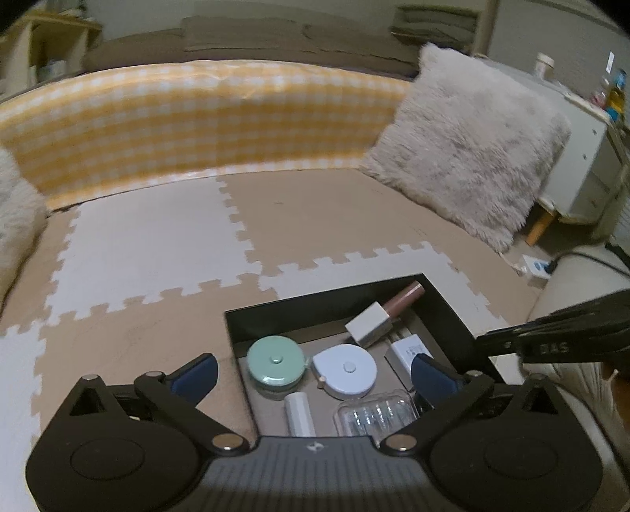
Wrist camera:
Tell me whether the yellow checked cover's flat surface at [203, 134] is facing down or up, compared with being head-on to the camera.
down
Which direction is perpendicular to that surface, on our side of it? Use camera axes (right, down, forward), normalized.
x=0.35, y=0.80, z=-0.50
